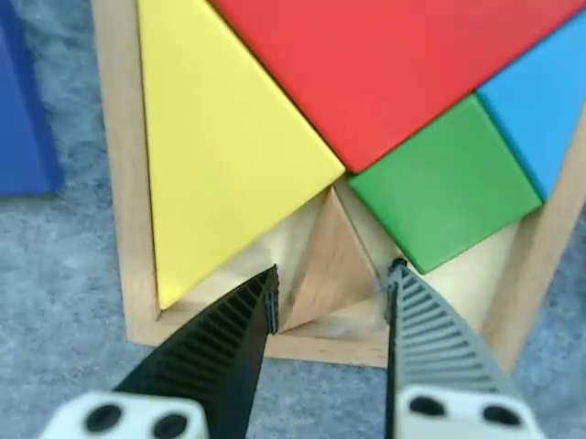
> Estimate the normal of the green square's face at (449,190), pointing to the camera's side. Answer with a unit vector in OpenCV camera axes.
[-0.04, 0.38, -0.93]
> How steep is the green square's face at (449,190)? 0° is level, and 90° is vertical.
5°.
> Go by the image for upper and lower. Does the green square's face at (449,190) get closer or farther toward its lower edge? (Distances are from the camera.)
Farther.
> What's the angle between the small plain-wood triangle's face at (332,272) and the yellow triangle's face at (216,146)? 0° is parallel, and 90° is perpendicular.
1°.
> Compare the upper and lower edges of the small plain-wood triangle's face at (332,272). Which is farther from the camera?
Lower.
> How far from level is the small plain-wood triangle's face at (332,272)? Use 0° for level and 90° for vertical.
5°.
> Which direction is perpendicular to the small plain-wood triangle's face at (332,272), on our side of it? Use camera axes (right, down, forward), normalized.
[-0.04, 0.37, -0.93]
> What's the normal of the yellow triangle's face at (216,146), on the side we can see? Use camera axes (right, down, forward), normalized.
[-0.05, 0.39, -0.92]
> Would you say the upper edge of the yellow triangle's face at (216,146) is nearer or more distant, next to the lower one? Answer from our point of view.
Nearer.
